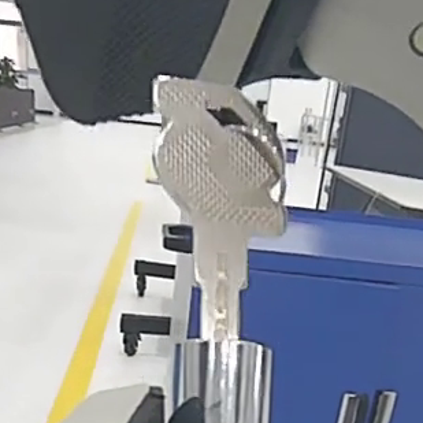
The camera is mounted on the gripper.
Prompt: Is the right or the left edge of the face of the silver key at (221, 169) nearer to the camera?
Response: left

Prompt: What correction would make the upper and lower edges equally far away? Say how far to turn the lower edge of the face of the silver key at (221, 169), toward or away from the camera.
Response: turn it 21° away from the camera

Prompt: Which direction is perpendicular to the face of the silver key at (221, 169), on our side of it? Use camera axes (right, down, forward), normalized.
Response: (0.12, -0.31, -0.94)

